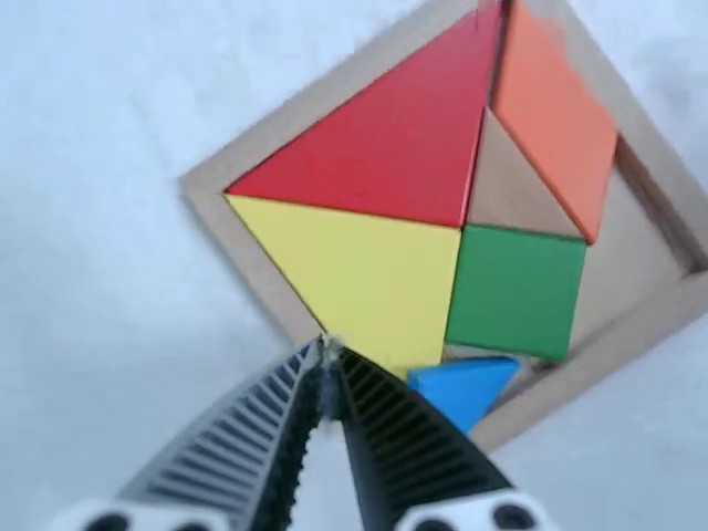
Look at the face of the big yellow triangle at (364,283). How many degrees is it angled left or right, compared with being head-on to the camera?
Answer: 0 degrees
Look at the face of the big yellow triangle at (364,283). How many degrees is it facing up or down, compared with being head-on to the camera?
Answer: down by 7 degrees
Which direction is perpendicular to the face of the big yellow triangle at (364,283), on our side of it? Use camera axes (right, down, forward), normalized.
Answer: x=-0.02, y=0.09, z=-1.00
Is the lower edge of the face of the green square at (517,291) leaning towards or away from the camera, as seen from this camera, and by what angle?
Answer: away from the camera by 8 degrees
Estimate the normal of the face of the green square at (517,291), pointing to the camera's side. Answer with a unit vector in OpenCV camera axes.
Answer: x=0.00, y=0.09, z=-1.00
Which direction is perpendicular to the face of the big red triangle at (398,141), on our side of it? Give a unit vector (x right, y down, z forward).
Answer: x=-0.02, y=0.04, z=-1.00
